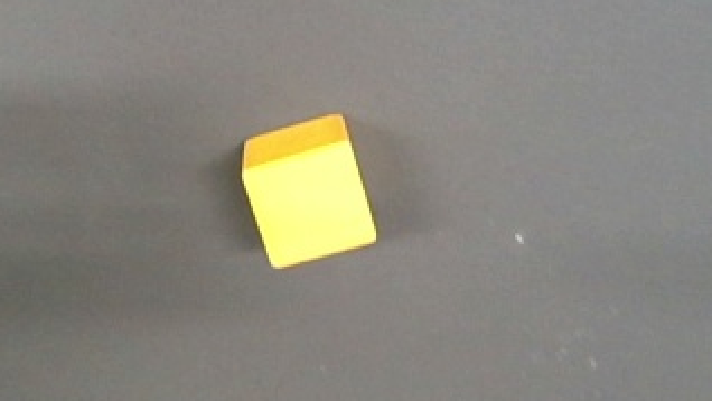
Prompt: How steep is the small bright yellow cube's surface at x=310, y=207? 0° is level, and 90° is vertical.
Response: 2 degrees.

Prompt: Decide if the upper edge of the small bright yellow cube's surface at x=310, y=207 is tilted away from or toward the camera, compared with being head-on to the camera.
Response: Toward the camera.

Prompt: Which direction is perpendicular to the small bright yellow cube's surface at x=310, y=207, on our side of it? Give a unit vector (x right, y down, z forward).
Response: x=0.12, y=0.33, z=-0.94

